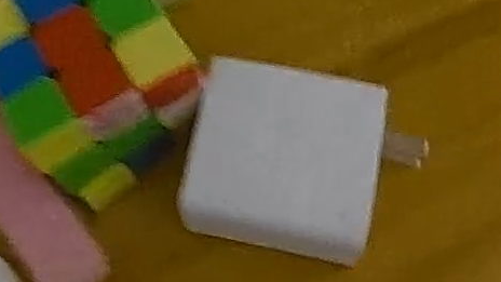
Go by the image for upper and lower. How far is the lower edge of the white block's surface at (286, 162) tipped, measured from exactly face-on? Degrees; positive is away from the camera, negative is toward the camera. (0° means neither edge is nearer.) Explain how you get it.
Normal (right, down, forward): [0.01, -0.36, -0.93]
Result: -19
